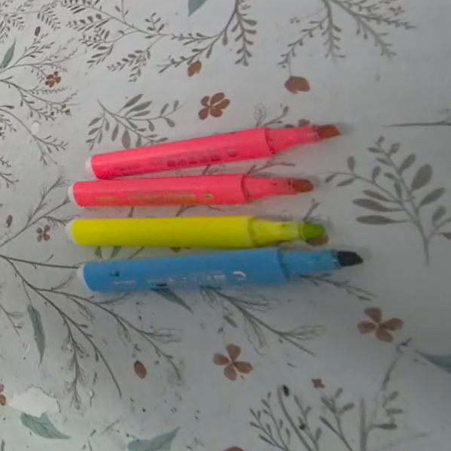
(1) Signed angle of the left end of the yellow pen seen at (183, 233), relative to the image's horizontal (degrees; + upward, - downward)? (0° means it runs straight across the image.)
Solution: 0
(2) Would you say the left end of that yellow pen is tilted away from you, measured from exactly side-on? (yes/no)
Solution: yes
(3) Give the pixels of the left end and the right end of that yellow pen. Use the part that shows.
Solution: (69, 233) and (325, 233)
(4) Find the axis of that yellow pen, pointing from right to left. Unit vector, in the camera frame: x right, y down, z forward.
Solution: [-0.94, 0.06, 0.32]
